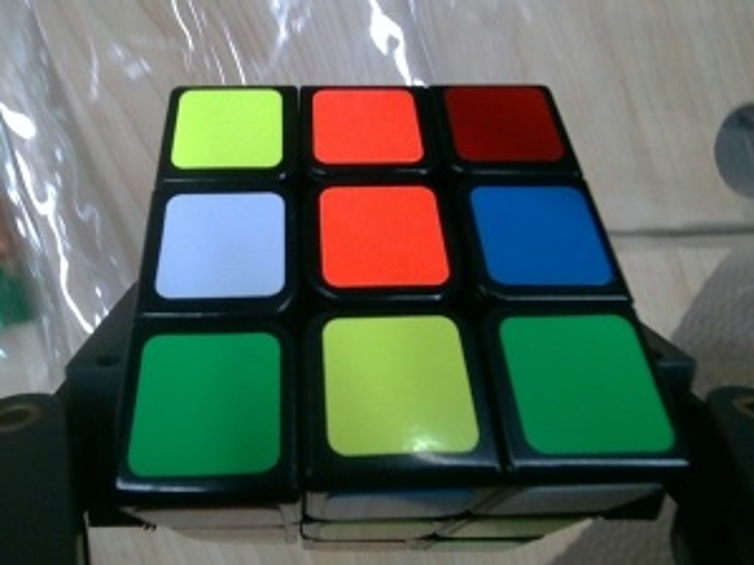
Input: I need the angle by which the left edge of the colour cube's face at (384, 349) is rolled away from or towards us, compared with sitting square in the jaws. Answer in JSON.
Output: {"direction": "away", "degrees": 1}
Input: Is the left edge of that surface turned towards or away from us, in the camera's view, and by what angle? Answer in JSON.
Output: {"direction": "towards", "degrees": 7}
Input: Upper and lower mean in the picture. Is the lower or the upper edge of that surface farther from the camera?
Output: upper
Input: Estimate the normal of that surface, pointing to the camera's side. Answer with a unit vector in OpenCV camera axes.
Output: x=0.10, y=-0.50, z=-0.86
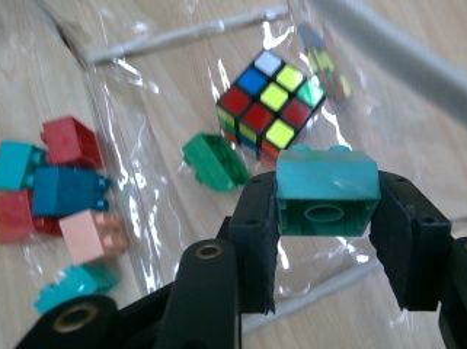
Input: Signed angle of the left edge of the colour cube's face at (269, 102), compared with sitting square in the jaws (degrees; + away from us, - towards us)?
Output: -8
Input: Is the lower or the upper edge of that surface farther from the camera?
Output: upper
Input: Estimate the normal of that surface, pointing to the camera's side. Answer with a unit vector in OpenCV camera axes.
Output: x=-0.05, y=-0.21, z=-0.98
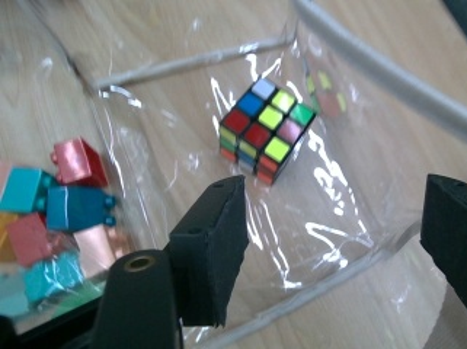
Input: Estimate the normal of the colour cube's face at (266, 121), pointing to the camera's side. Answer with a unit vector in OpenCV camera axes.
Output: x=0.01, y=-0.29, z=-0.96
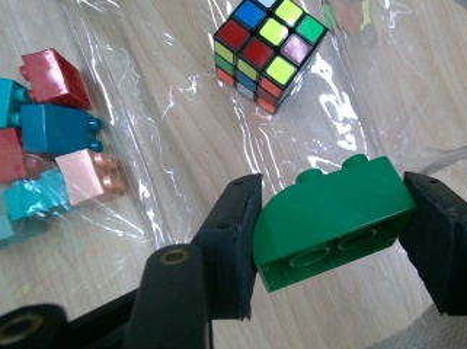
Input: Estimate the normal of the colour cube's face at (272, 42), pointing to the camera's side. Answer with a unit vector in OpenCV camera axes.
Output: x=0.00, y=-0.09, z=-1.00
